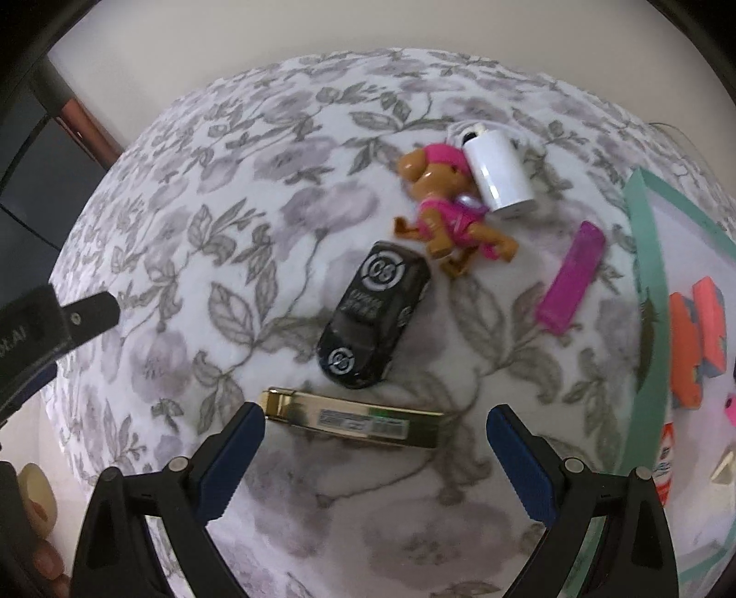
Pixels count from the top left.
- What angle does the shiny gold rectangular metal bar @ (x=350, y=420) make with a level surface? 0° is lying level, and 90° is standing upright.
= 7 deg
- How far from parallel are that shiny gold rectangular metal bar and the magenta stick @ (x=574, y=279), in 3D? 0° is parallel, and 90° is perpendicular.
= 58 deg
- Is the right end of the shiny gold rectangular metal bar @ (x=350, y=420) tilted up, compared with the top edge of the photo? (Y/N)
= N
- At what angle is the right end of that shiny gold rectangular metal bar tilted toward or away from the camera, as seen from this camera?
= 7 deg toward the camera
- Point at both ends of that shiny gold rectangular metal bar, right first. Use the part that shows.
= (x=442, y=433) and (x=259, y=400)
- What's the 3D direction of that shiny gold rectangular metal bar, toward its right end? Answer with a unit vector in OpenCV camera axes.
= x=0.98, y=0.13, z=-0.11
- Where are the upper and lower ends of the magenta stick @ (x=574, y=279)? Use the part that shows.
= (x=597, y=226) and (x=547, y=330)
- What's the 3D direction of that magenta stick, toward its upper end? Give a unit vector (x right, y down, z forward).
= x=0.65, y=-0.75, z=0.15
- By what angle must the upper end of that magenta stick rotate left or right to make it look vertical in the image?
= turn it 26 deg left
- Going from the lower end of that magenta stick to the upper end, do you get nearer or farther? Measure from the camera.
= farther
